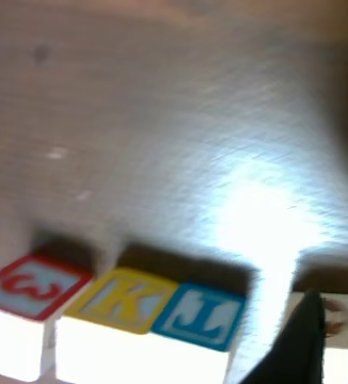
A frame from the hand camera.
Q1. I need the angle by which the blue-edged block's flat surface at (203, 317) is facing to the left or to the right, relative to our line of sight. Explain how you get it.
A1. Normal (right, down, forward): [0.09, -0.85, -0.52]
Result: 7° to the right

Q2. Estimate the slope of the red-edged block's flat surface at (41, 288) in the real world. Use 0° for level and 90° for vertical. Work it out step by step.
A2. Normal (right, down, forward): [0.14, -0.85, -0.50]
Up: [-0.42, 0.36, -0.83]
Result: 87°

